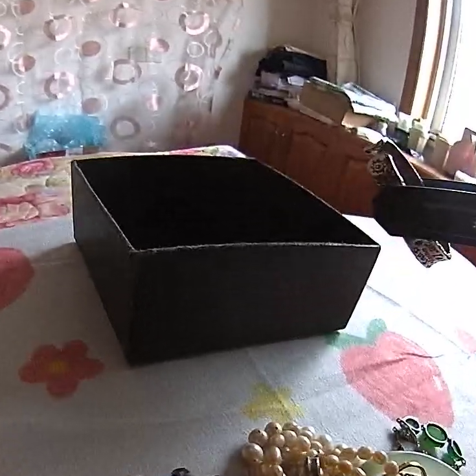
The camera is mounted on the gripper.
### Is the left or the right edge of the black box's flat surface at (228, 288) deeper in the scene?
The right edge

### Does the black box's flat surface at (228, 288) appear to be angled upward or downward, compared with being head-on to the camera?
Down

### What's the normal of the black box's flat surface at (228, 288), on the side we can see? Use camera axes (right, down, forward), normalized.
(0.47, 0.46, -0.75)

